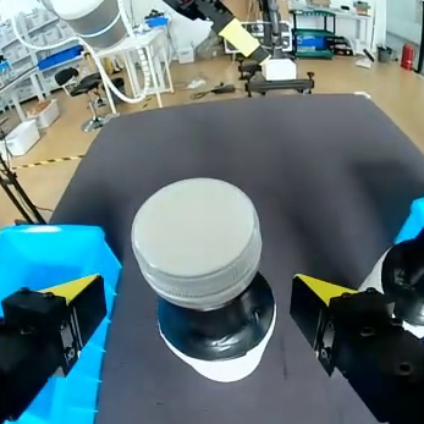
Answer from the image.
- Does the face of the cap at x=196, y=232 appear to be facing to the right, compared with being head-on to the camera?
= no
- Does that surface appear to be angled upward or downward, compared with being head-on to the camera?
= upward
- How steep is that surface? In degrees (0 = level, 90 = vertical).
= 6°
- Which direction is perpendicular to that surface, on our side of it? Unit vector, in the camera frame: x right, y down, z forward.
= (-0.10, -0.58, -0.81)
